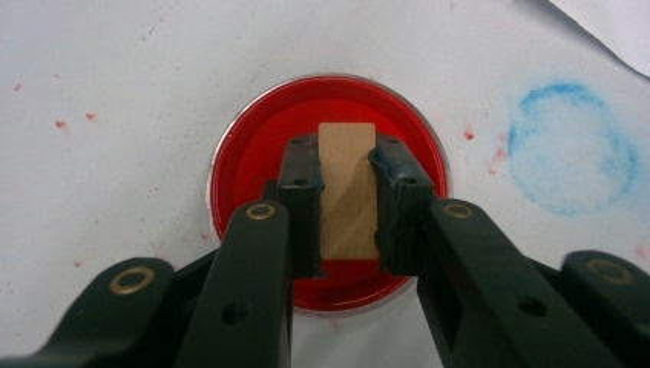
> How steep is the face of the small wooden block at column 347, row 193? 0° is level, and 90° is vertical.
6°
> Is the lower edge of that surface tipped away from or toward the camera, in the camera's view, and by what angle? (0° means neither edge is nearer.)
0°
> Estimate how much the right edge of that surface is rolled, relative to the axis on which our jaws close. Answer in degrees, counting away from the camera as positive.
-1
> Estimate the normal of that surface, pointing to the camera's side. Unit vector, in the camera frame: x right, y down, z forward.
x=-0.02, y=-0.02, z=-1.00
